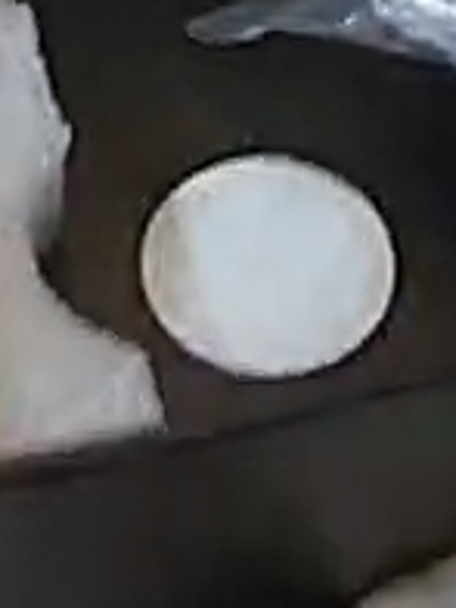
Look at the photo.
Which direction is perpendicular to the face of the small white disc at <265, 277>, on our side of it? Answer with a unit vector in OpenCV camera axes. (0.09, -0.42, -0.90)
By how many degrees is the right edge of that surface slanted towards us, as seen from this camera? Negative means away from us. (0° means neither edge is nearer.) -6
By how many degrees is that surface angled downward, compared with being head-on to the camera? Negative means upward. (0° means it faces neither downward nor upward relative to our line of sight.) -26
